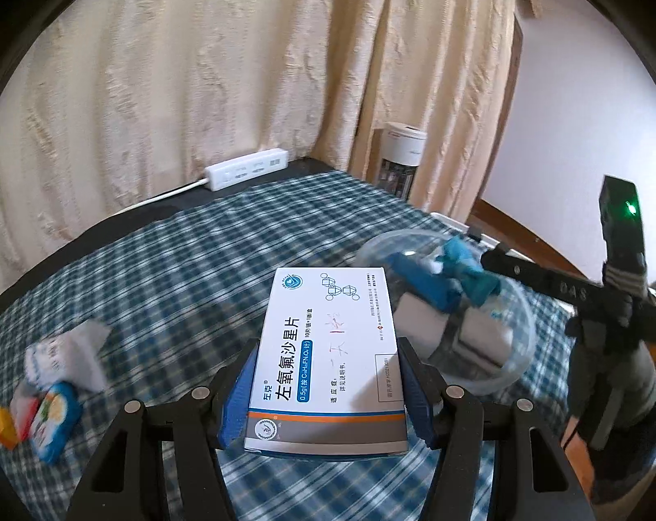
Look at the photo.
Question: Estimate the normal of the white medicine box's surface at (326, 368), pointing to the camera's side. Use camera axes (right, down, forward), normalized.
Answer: x=0.01, y=-0.74, z=-0.67

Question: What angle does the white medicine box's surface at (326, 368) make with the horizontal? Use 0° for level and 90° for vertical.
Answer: 5°

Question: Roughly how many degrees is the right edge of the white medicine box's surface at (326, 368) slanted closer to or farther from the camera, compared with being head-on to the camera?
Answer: 0°

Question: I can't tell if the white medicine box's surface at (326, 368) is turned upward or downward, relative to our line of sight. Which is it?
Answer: upward

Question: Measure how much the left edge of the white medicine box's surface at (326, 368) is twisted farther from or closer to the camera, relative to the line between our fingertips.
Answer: 0°

